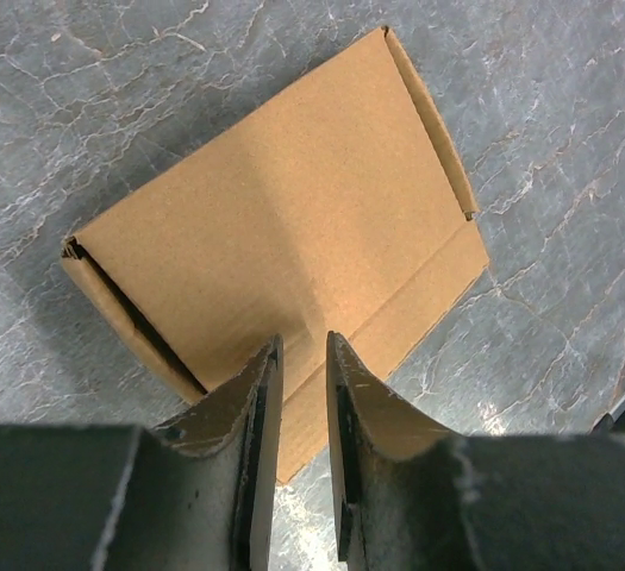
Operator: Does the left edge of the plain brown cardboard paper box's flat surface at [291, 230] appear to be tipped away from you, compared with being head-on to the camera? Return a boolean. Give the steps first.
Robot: Normal (right, down, forward): [0.52, 0.07, -0.85]
Result: False
